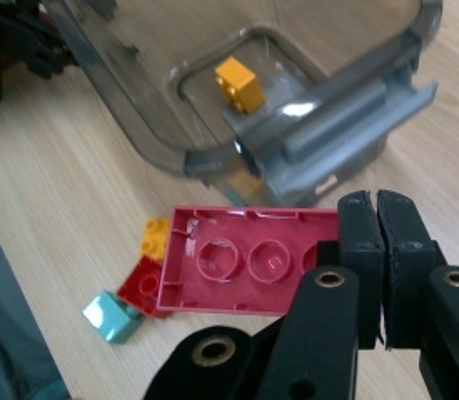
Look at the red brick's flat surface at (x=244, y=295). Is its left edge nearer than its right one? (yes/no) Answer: no
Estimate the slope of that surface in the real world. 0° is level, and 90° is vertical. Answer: 10°
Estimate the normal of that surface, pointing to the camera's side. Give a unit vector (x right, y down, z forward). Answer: x=-0.37, y=-0.23, z=-0.90
